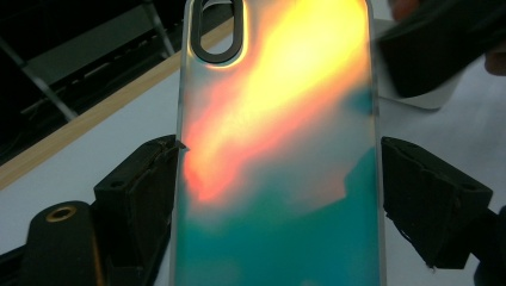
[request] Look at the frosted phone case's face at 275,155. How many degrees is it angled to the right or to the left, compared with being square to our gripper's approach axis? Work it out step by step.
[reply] Normal (right, down, forward): [0.04, -0.14, -0.99]
Fingers: [0.00, -0.30, 0.95]
Result: 3 degrees to the right.
